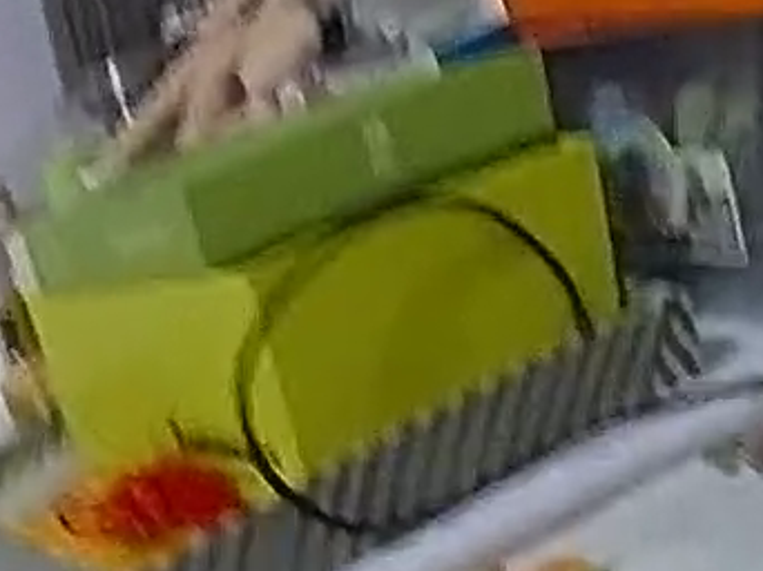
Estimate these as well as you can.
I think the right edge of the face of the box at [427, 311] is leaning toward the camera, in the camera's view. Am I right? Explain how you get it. Normal (right, down, forward): (0.53, -0.03, -0.85)
Result: no
